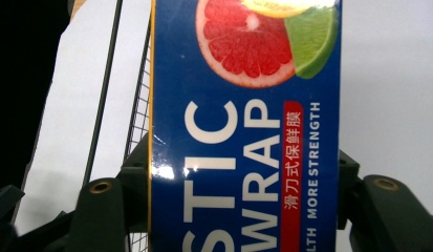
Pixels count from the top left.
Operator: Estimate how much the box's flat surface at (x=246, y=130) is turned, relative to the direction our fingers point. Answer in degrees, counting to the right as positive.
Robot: -4
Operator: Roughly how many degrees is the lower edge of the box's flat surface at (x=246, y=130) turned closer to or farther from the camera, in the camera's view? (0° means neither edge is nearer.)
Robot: 2° farther
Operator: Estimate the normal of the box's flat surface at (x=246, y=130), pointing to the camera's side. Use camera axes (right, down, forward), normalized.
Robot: [-0.04, 0.02, -1.00]
